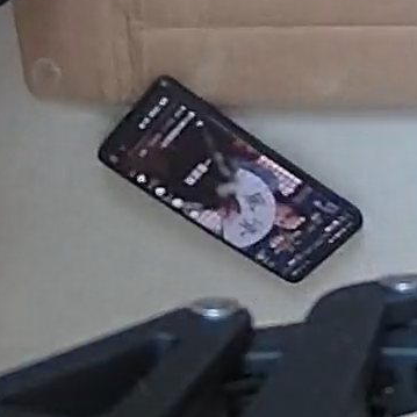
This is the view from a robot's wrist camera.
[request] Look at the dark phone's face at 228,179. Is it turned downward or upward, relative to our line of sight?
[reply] Down
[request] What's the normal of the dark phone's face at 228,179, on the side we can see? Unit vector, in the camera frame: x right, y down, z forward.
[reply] [-0.06, 0.61, -0.79]
